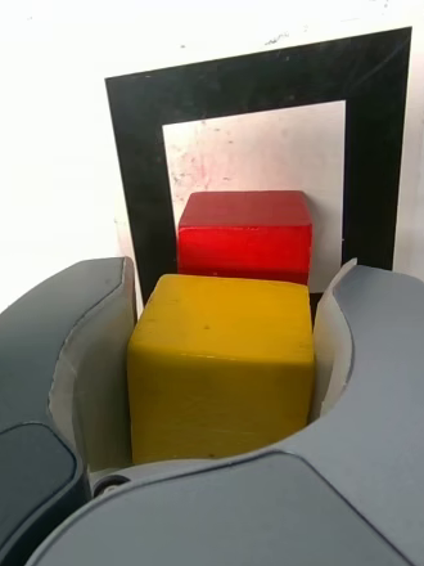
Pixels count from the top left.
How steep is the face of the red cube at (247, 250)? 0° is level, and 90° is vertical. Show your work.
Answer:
Normal (right, down, forward): [-0.07, 0.33, -0.94]
Up: [-0.06, 0.43, -0.90]
Result: 6 degrees
